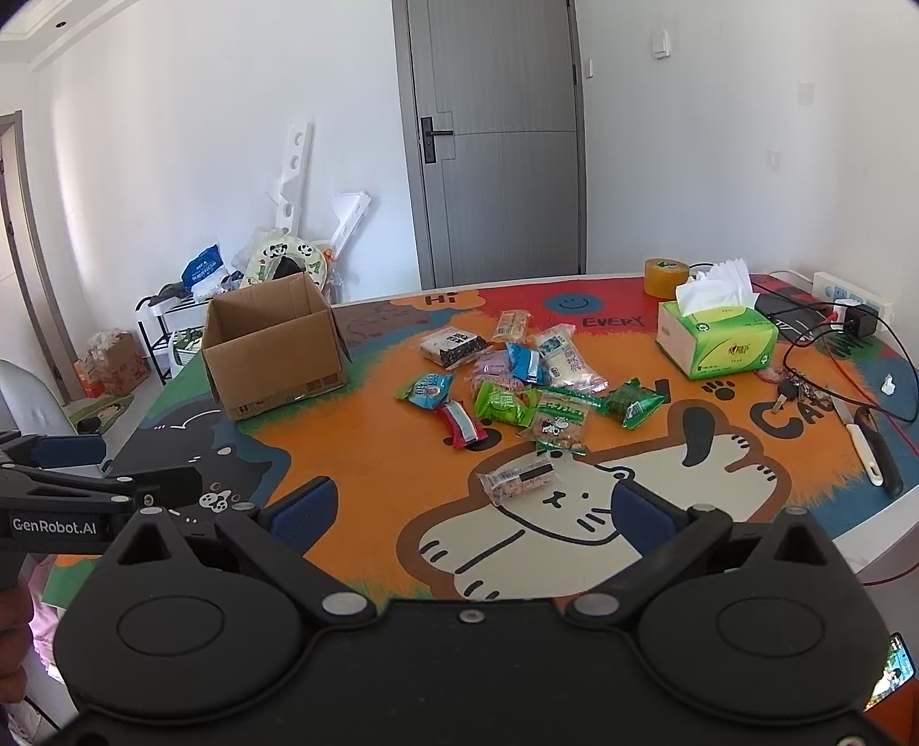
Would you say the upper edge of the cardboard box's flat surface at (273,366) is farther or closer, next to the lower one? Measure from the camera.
closer
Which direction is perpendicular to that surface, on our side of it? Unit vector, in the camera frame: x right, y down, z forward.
[0.46, 0.42, -0.78]
